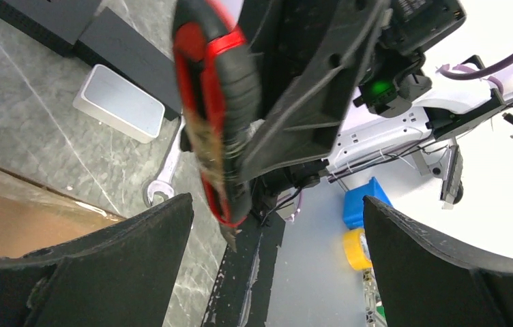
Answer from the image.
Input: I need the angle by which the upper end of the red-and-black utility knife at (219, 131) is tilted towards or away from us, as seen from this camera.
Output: 51° towards.
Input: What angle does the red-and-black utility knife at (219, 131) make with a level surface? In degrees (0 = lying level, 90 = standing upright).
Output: 42°.
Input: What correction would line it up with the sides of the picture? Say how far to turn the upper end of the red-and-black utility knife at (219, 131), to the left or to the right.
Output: Turn it 6° right.
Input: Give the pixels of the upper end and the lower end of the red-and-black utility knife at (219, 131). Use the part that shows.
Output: (205, 0) and (232, 250)
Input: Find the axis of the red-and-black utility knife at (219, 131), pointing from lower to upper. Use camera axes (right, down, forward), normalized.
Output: x=0.01, y=-0.66, z=-0.75
